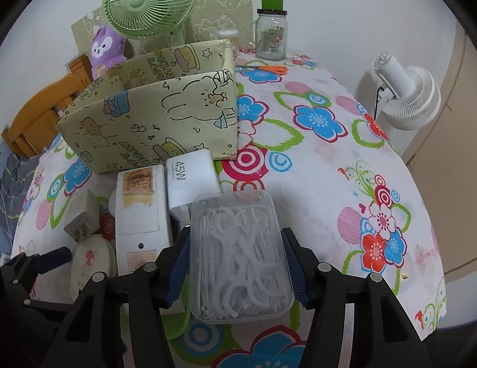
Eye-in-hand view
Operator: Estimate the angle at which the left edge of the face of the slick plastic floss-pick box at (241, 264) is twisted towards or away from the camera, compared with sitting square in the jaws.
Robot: Away by 1 deg.
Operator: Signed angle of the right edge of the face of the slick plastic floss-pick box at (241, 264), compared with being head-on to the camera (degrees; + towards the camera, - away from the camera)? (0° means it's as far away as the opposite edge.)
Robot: 0
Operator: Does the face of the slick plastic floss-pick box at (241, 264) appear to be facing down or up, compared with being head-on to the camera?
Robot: Up.
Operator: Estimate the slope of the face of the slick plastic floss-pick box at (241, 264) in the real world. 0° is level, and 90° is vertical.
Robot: 6 deg.
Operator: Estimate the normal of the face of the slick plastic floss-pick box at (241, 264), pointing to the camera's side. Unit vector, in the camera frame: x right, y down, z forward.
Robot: [-0.01, -0.64, -0.77]
